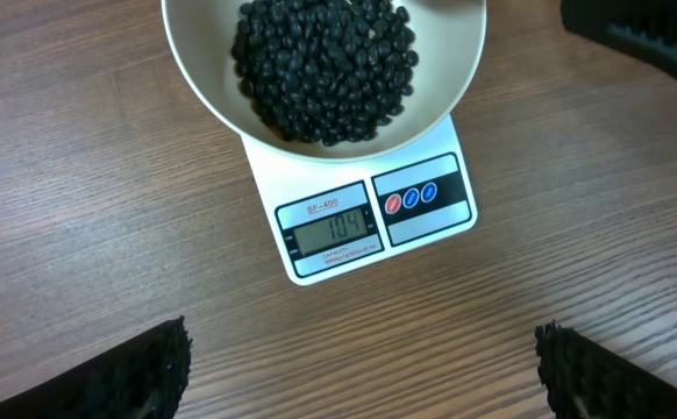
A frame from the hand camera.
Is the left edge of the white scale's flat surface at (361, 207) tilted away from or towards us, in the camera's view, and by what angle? 7 degrees towards us
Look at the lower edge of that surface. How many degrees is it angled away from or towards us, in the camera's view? 6 degrees away from us
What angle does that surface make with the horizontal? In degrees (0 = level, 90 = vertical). 7 degrees
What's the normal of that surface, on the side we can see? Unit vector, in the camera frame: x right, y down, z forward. [0.07, 0.11, -0.99]
